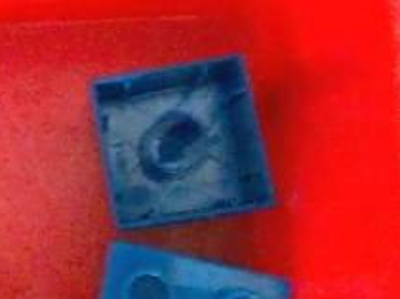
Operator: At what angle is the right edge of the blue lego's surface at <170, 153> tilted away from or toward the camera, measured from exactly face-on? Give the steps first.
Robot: Normal (right, down, forward): x=0.14, y=-0.03, z=-0.99
Result: 6° away from the camera
